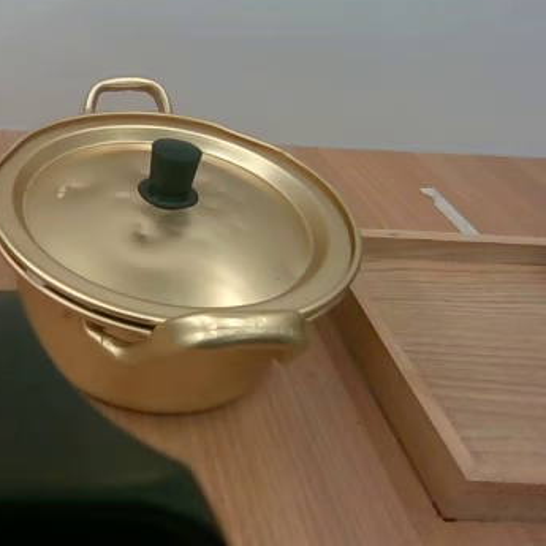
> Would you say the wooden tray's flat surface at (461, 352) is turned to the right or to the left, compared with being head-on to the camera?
Right
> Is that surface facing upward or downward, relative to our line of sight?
Up
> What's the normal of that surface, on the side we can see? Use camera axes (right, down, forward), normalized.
[0.25, -0.76, -0.59]
